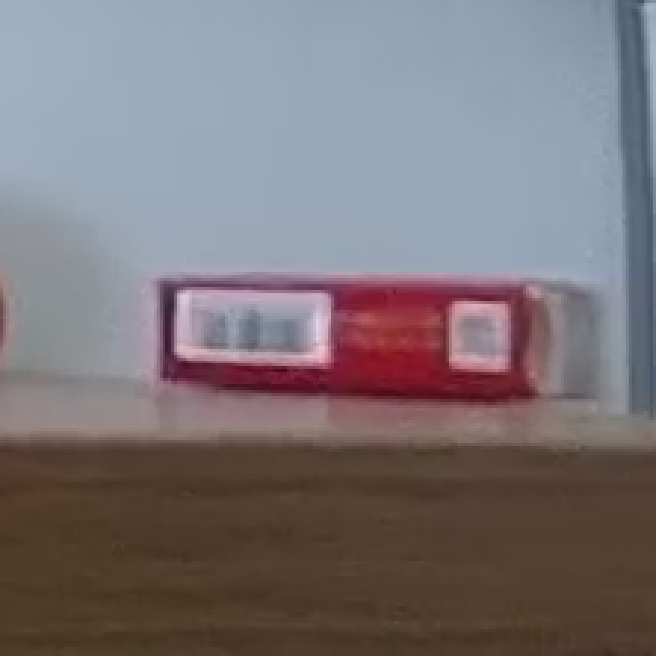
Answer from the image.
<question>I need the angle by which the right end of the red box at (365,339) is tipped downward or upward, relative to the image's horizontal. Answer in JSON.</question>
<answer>{"direction": "down", "degrees": 2}</answer>
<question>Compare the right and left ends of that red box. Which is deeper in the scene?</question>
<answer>the left end</answer>
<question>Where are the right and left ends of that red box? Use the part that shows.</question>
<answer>(575,348) and (154,333)</answer>
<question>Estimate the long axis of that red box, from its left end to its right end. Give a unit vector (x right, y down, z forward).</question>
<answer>[0.90, 0.01, -0.43]</answer>
